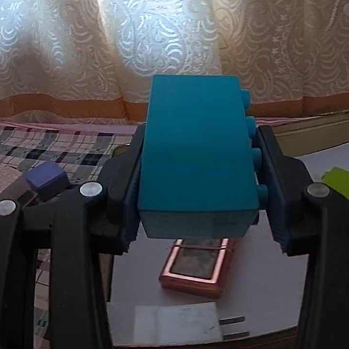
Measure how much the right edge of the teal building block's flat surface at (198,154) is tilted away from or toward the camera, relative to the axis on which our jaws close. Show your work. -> Normal (right, down, forward): x=-0.02, y=-0.47, z=-0.88
Line between the fingertips: x=1.00, y=0.02, z=-0.09
Result: 3 degrees away
